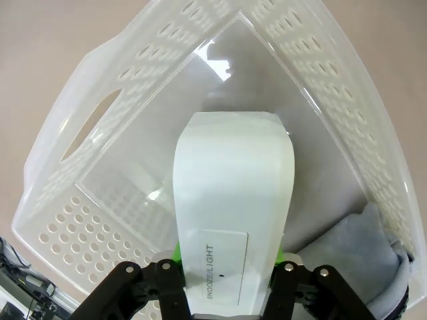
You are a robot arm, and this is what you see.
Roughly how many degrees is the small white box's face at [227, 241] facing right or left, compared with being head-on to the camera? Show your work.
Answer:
Normal (right, down, forward): (-0.11, 0.42, -0.90)
Result: 5° left.
